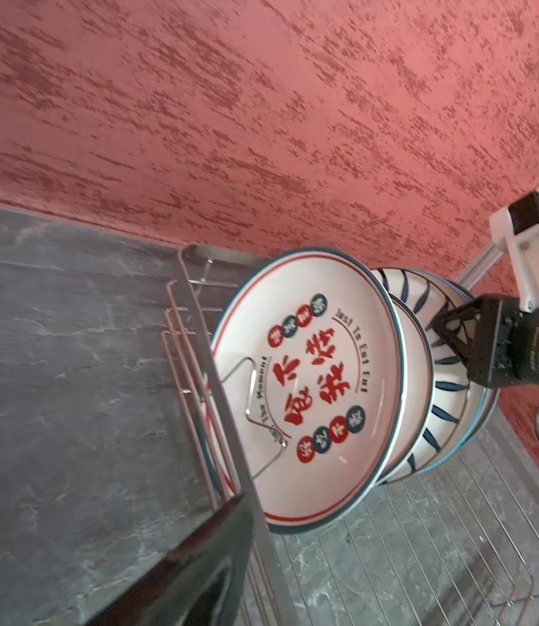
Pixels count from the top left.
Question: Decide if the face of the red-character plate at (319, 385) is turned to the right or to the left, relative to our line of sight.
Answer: Left

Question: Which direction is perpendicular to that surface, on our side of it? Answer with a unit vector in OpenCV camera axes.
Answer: [-0.72, -0.20, -0.66]

